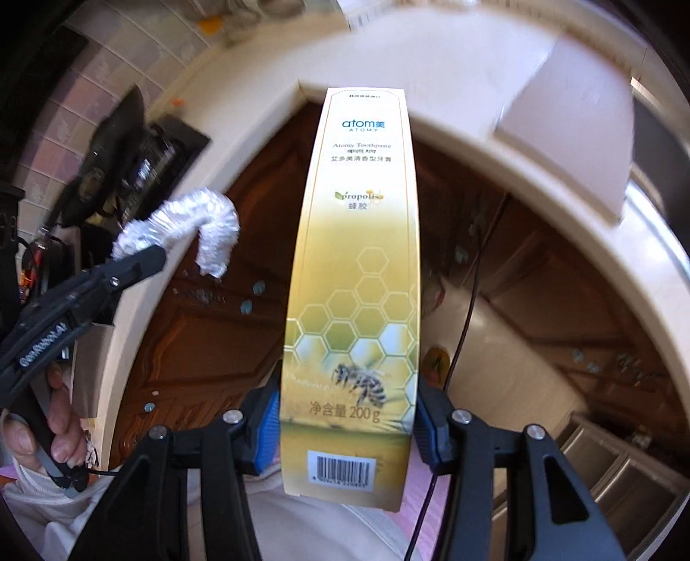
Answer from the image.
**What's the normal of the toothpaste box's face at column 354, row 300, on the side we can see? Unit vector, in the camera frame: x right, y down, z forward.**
x=-0.15, y=-0.31, z=-0.94

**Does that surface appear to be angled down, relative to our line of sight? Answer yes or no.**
No.

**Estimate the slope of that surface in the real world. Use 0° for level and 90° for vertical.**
12 deg.

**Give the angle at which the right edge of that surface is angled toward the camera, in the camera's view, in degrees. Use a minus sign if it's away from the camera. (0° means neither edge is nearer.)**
7

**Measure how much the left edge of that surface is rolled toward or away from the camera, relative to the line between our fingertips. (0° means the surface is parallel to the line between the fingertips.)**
9 deg away from the camera.

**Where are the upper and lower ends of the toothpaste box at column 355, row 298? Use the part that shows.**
column 365, row 86 and column 341, row 509

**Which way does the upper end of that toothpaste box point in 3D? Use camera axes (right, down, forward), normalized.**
x=0.06, y=-0.95, z=0.30

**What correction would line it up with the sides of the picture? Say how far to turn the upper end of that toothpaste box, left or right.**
Turn it 3 deg left.

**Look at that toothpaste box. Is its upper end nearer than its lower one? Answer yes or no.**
No.

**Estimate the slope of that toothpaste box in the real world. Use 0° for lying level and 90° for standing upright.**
6 deg.

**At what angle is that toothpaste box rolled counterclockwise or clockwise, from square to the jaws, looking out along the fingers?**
4 deg clockwise.

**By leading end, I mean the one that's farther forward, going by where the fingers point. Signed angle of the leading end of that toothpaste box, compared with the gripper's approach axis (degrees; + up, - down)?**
61

